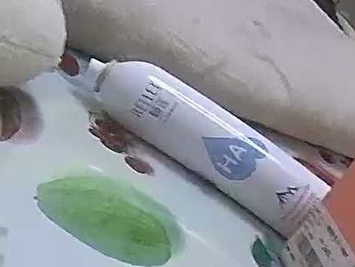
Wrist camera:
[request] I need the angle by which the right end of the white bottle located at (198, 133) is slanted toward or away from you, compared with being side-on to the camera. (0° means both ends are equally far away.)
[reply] 0 deg
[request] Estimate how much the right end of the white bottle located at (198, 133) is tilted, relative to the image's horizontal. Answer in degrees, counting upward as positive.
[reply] -34
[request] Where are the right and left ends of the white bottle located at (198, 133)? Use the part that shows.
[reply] (310, 215) and (81, 61)
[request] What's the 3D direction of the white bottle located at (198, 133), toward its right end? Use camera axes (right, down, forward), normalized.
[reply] x=0.83, y=0.56, z=-0.02
